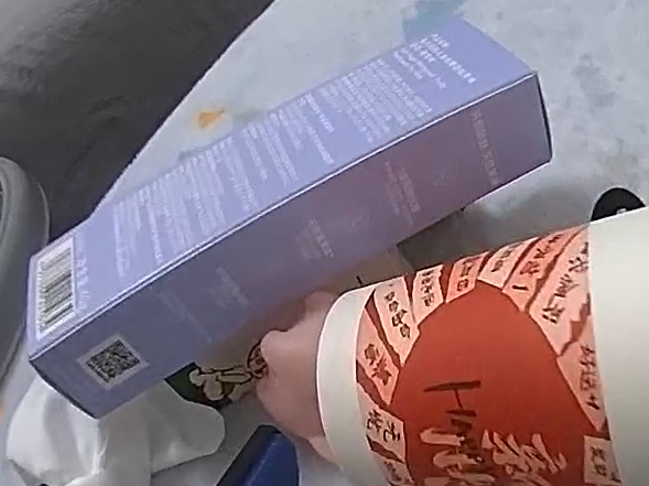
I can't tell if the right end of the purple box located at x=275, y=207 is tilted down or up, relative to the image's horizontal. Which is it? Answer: Up
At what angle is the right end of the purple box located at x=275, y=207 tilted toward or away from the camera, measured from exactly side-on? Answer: Toward by 3 deg
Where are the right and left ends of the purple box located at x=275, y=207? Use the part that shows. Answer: x=533, y=69 and x=33, y=365
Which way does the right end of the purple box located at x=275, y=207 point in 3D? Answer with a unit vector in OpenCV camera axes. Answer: x=0.87, y=-0.50, z=0.00
